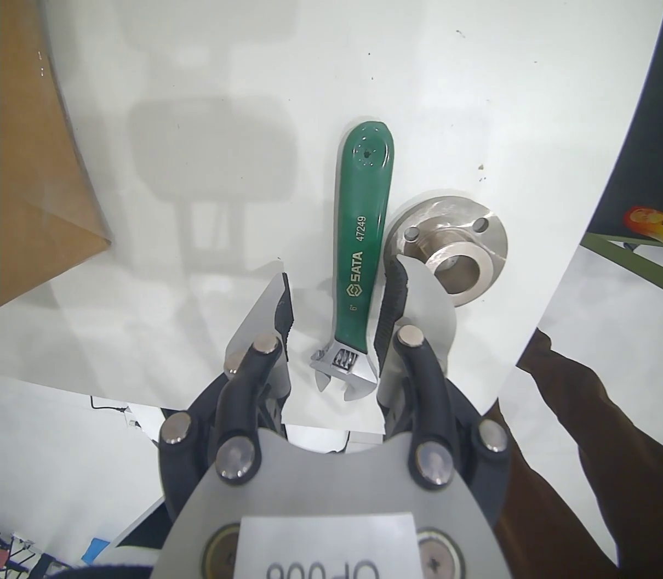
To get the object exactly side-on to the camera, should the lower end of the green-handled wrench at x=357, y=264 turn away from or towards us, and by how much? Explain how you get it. Ends: lower x=343, y=400; upper x=369, y=121
Axis, upper to lower (right, down, forward): (-0.04, 0.87, 0.50)
Result: turn it 31 deg towards us
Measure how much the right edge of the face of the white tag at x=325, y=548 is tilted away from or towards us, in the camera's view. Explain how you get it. Normal (right, down, forward): (-0.01, -0.84, -0.55)
Result: 1 deg towards
